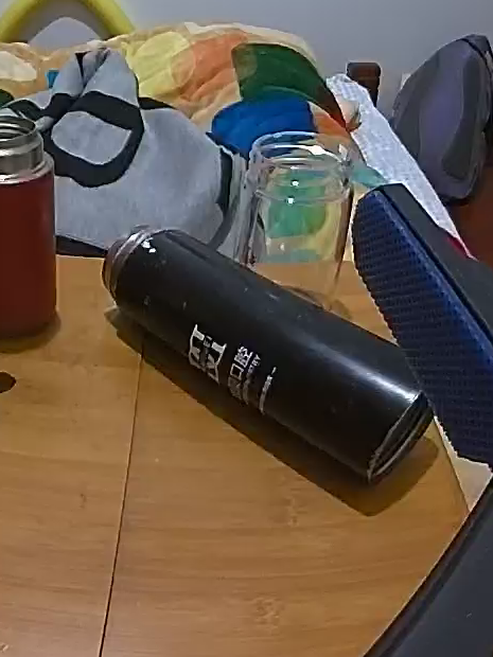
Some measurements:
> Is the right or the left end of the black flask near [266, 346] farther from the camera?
Left.
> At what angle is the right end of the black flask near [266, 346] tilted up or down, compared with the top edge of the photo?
31 degrees down.
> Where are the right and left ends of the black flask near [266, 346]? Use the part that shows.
[422, 435] and [112, 247]
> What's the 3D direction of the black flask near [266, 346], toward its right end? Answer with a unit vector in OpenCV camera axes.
(0.73, 0.47, -0.50)
